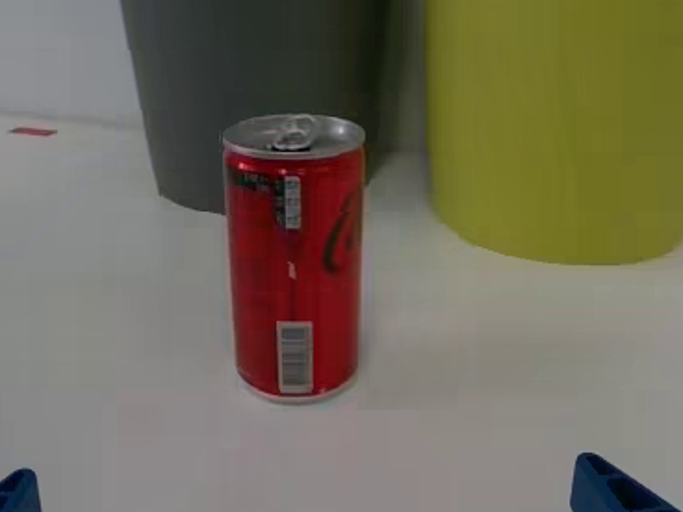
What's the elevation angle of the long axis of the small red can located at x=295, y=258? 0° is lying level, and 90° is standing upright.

89°

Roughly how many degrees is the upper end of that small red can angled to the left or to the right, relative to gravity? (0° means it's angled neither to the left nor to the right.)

1° to the left

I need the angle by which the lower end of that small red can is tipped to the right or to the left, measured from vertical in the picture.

1° to the right

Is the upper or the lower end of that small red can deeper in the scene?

the lower end

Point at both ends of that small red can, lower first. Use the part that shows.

x=298, y=399 and x=291, y=115

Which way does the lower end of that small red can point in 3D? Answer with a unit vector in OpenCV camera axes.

[0.00, 0.91, 0.42]

